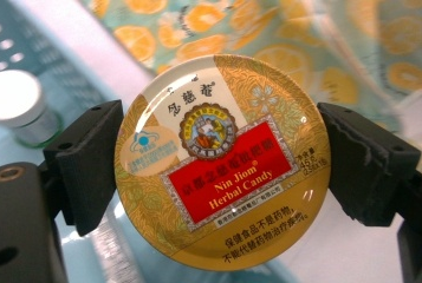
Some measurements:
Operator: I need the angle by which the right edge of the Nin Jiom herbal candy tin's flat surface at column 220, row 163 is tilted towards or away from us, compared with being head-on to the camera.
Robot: away from us by 8°
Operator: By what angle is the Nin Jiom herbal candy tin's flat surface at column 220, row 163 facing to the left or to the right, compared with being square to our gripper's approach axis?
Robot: to the right by 3°
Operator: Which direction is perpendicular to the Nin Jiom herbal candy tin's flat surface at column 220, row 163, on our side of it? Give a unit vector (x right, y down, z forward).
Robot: [0.10, -0.01, -1.00]
